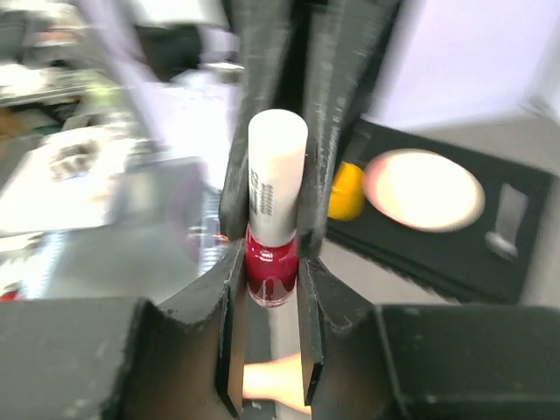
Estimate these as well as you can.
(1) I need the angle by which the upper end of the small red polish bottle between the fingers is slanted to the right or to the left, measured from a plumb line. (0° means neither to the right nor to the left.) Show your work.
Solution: Ends: upper (275, 109); lower (271, 307)
Axis, lower to upper (right, down, forward): (0.03, -0.71, -0.70)
Up: (-0.15, -0.64, -0.75)
Result: 11 degrees to the right
